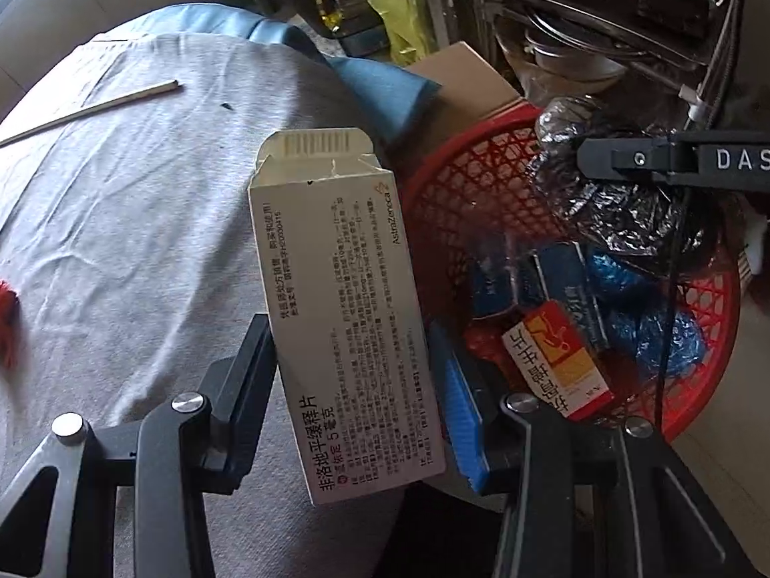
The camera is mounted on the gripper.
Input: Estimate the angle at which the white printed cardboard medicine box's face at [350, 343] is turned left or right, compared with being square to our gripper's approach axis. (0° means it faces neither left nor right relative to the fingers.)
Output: right by 14 deg
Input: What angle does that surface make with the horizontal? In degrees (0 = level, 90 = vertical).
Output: 37 deg
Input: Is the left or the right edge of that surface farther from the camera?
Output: right
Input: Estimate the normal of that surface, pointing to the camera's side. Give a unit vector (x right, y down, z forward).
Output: x=0.32, y=0.00, z=-0.95
